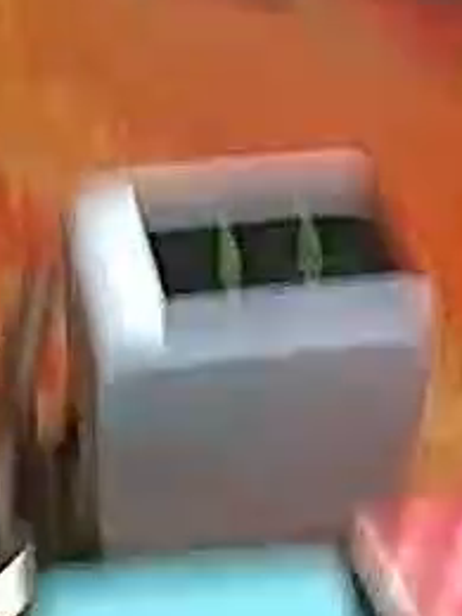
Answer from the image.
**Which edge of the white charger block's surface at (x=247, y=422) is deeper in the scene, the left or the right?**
the right edge

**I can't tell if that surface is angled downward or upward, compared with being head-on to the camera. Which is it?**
downward

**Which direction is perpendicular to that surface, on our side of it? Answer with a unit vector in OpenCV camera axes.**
[0.22, 0.64, -0.74]

